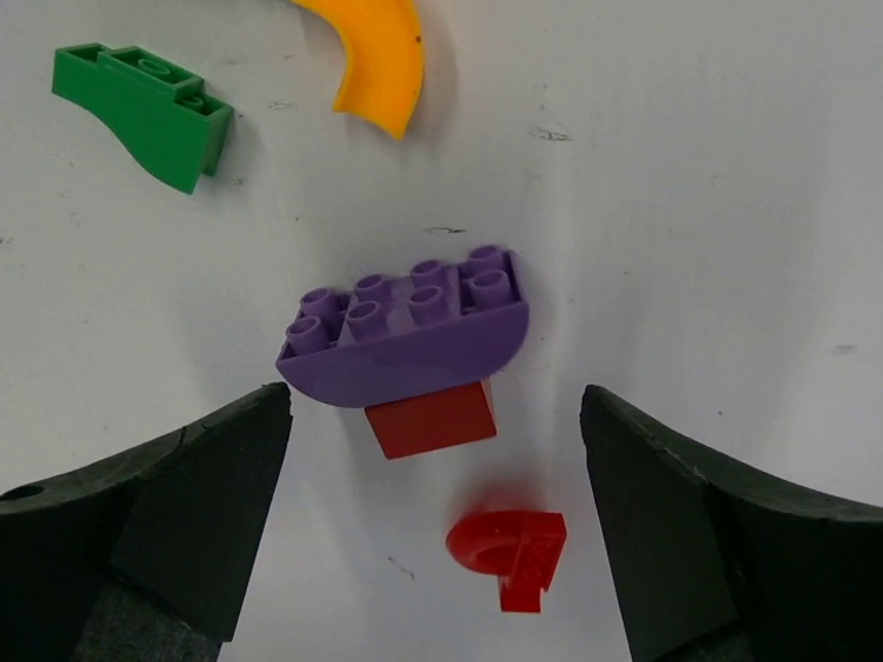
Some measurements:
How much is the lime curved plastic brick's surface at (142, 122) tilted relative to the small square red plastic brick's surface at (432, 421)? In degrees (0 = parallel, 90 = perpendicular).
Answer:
3°
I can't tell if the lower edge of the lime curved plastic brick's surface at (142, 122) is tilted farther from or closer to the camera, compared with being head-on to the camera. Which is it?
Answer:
farther
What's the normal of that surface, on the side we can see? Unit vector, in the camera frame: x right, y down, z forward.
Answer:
[-0.02, 0.53, -0.85]
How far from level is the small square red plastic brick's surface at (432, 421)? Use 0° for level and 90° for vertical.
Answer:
3°
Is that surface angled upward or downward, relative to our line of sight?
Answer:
down
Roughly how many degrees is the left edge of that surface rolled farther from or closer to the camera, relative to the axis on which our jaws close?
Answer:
3° closer
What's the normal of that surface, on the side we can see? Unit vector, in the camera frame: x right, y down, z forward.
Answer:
[0.03, 0.56, -0.83]
